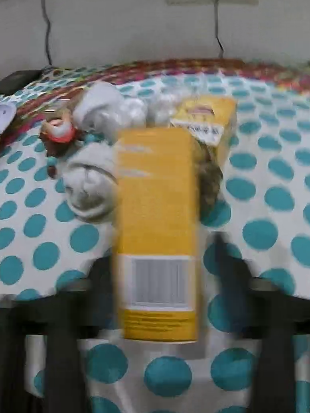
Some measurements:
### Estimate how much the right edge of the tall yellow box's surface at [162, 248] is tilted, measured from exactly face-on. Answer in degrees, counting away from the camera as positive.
-6

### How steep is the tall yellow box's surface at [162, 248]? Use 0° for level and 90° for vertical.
28°

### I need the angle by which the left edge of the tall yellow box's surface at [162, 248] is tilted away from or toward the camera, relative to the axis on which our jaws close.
Away from the camera by 4°

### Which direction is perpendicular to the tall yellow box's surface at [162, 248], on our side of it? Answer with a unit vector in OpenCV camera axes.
(-0.13, -0.19, -0.97)

